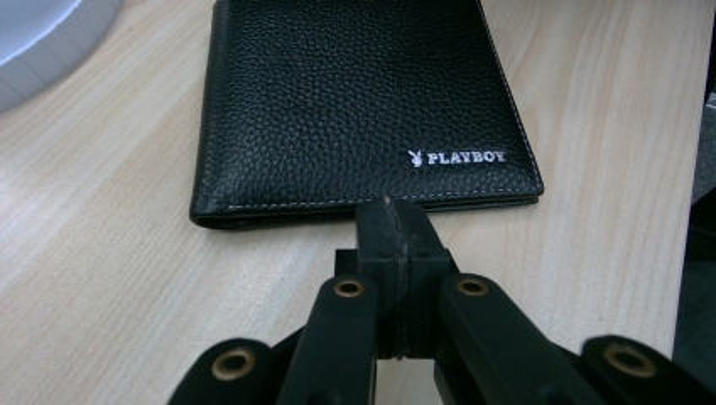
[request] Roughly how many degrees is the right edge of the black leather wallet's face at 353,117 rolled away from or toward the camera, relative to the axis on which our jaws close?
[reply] 2° away
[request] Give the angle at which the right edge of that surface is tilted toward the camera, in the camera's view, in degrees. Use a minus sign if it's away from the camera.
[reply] -2
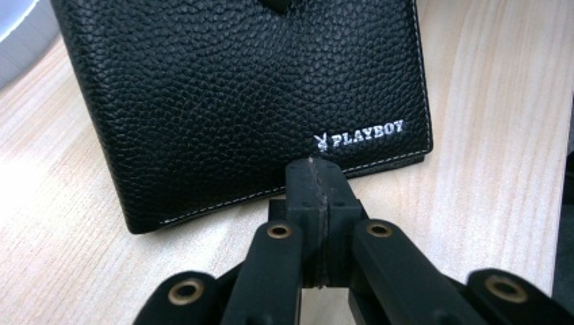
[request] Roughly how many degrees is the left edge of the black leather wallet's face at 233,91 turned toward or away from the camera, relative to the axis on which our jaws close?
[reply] 10° toward
